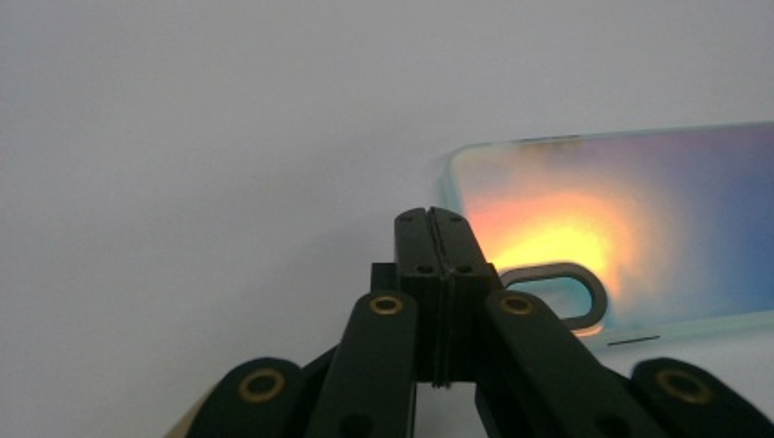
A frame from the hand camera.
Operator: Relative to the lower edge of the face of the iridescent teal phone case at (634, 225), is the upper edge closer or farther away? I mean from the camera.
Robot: Farther away.
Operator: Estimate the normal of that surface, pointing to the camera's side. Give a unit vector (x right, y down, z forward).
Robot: (0.01, -0.50, -0.87)
